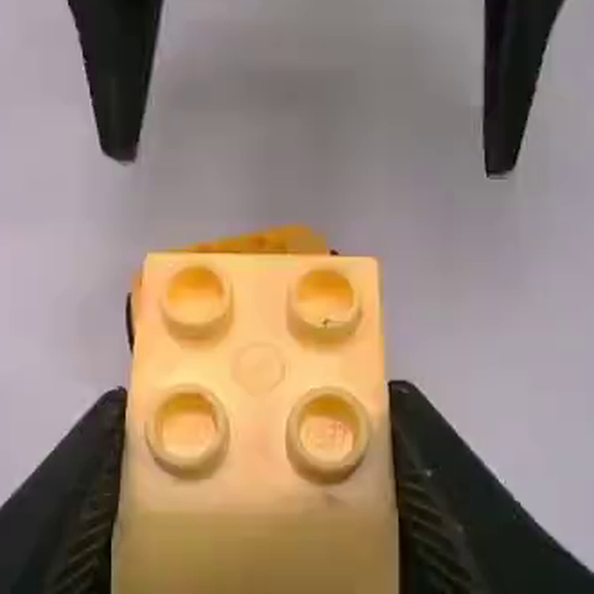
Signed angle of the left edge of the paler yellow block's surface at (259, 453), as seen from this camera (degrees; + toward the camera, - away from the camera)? -3
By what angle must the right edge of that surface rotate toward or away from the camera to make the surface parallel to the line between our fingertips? turn it 3° away from the camera
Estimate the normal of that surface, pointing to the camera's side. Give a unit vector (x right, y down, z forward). x=-0.01, y=-0.32, z=-0.95
